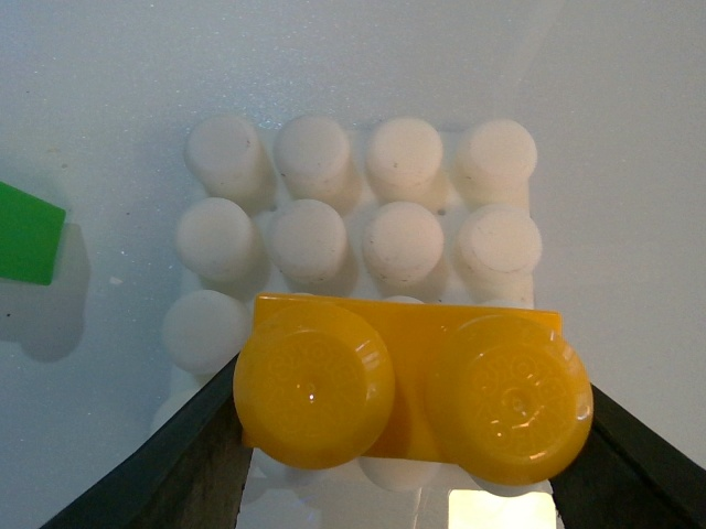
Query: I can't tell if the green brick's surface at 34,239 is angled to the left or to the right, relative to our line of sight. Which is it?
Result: right
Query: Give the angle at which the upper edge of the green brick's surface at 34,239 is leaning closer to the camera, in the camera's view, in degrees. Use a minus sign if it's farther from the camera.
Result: 7
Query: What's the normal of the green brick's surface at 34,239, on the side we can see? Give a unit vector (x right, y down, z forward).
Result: [1.00, 0.09, -0.01]
